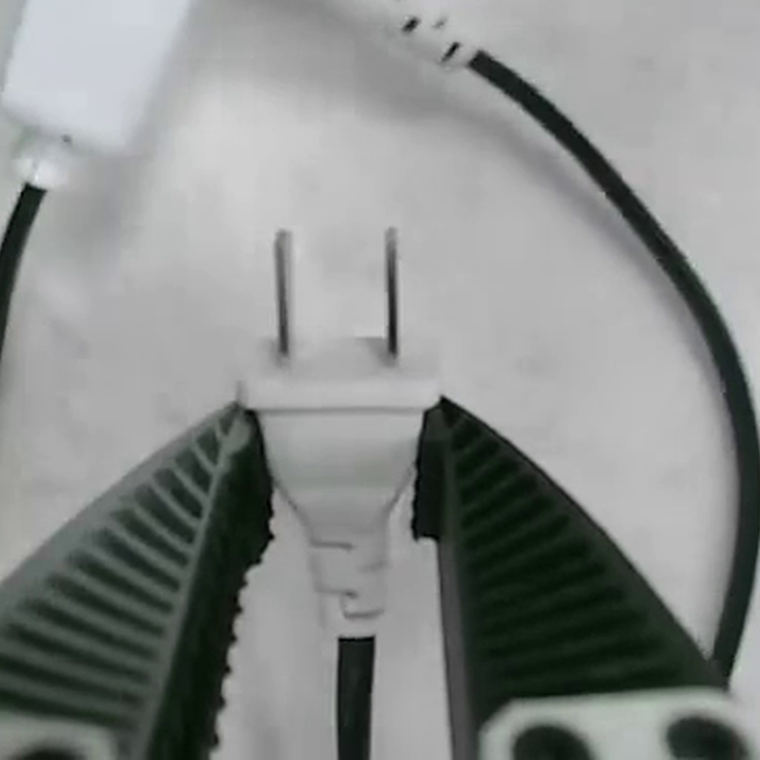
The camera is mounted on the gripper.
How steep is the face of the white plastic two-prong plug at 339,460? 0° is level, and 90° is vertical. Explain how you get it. Normal (right, down, forward): (0.06, 0.28, -0.96)
Up: (0.05, 0.28, -0.96)
Result: 1°
